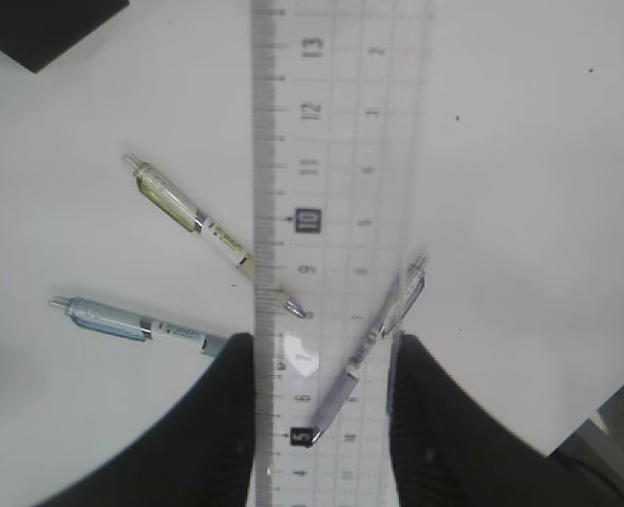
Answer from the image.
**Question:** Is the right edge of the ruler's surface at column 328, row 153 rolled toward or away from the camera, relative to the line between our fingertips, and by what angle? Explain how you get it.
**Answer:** Normal (right, down, forward): (-0.03, 0.34, -0.94)
Line between the fingertips: (1.00, 0.01, -0.01)
Result: toward by 1 degree

